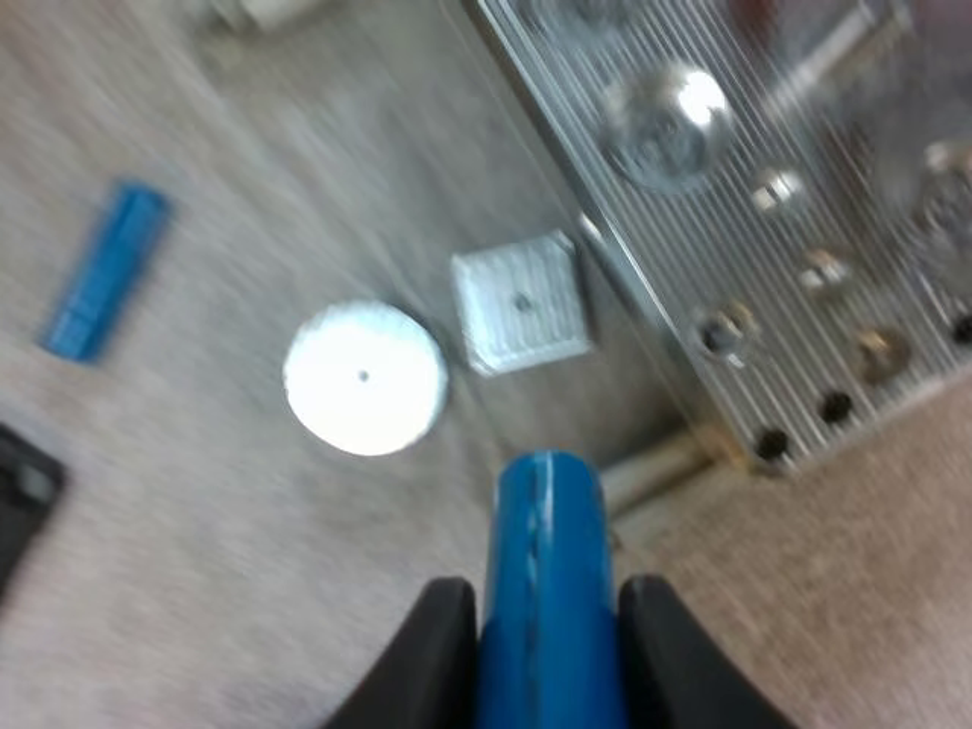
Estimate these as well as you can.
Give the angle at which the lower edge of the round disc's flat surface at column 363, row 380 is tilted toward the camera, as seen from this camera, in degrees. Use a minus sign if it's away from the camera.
4
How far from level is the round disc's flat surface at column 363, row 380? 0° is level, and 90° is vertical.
1 deg
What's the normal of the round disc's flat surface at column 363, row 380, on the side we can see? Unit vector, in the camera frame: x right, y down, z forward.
(0.02, -0.08, -1.00)
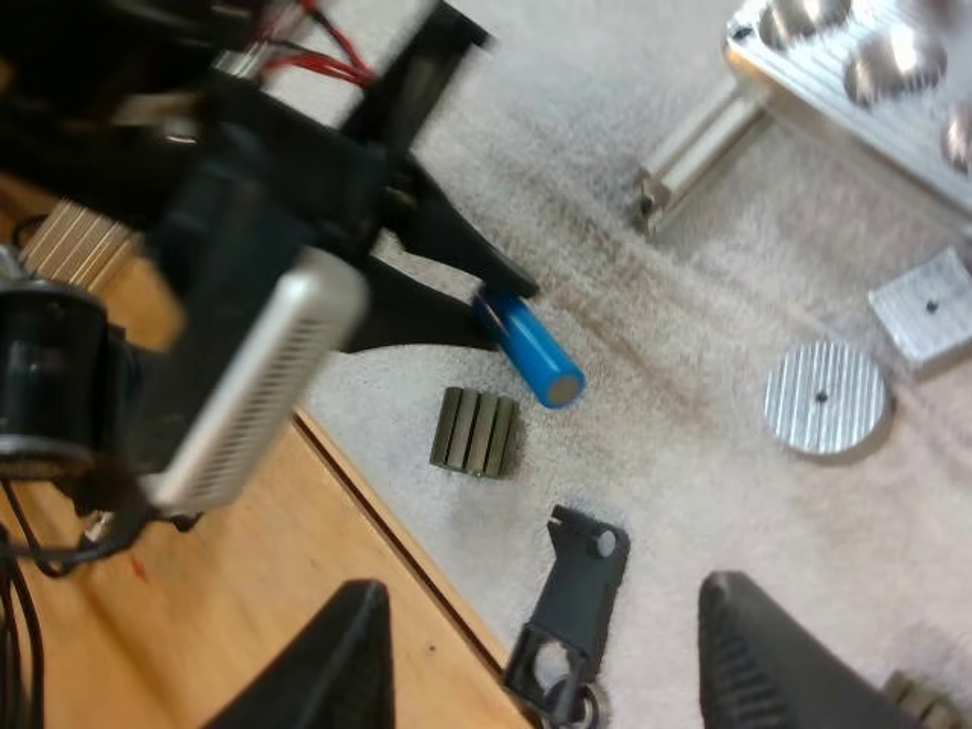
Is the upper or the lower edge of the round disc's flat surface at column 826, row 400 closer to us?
lower
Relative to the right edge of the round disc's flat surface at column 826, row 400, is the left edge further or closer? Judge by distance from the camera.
further
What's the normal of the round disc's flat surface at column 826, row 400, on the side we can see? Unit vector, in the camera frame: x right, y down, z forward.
(-0.48, -0.31, -0.82)
